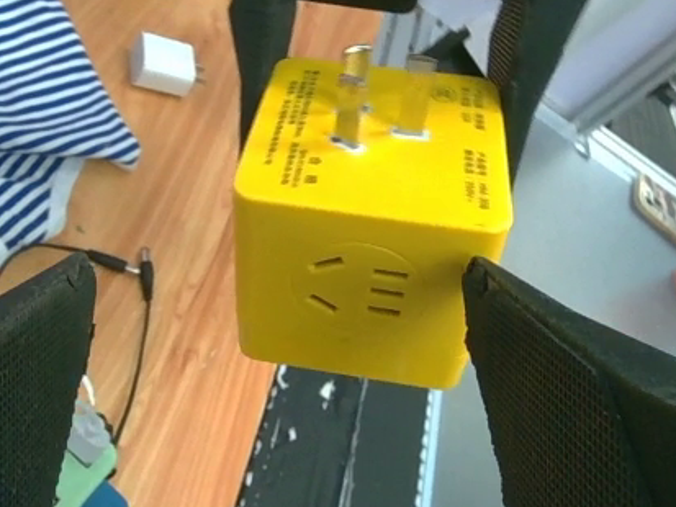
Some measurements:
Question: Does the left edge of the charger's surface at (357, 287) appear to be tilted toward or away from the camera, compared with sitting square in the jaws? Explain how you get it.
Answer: Normal (right, down, forward): (-0.10, 0.70, -0.71)
Line between the fingertips: (1.00, 0.01, 0.08)
Result: Away from the camera

